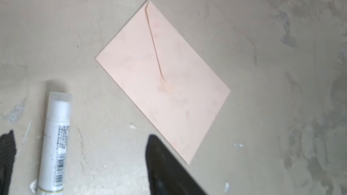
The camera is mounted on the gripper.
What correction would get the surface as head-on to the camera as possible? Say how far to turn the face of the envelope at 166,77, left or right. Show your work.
Normal (right, down, forward): [0.58, 0.00, -0.81]
Result: turn it left by 34 degrees
